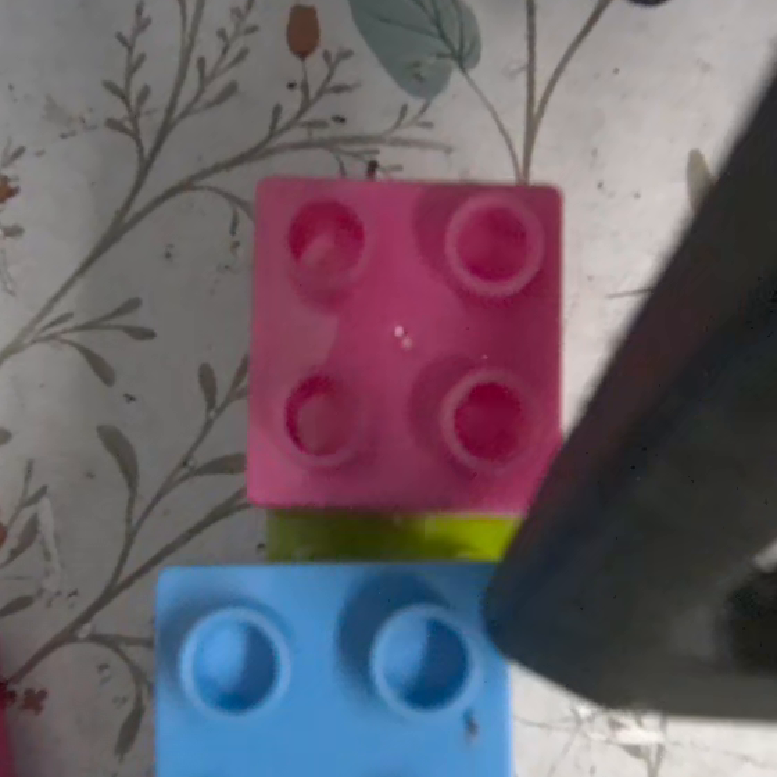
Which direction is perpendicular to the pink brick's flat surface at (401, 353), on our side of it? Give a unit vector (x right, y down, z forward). x=-0.05, y=-0.15, z=-0.99
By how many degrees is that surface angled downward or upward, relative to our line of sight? upward by 10°
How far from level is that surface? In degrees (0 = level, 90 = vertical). 4°
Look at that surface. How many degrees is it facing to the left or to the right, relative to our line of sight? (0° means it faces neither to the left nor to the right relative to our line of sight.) to the left by 2°
